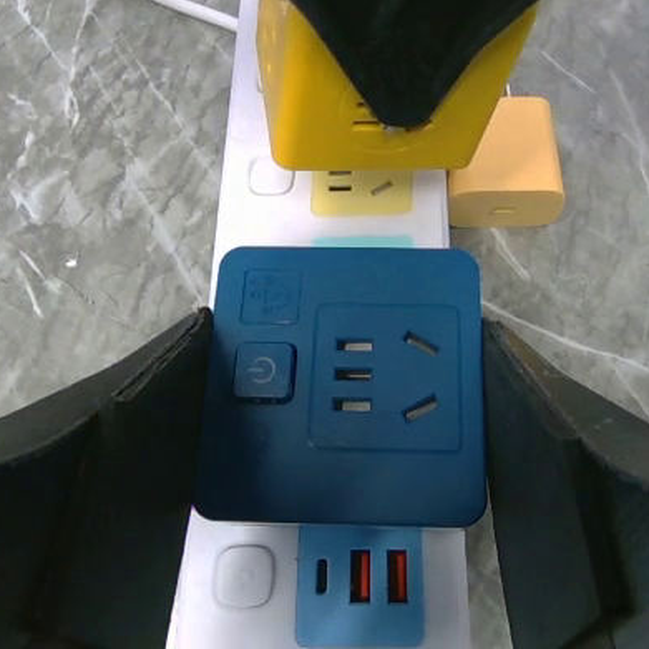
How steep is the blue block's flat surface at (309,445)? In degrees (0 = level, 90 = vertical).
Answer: 4 degrees
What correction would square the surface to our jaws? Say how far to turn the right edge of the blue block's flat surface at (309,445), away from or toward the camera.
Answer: turn it away from the camera by 2 degrees
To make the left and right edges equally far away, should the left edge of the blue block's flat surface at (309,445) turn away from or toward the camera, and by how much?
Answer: turn it toward the camera by 8 degrees
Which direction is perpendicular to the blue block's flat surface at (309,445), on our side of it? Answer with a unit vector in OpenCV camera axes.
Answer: [-0.11, -0.27, -0.96]
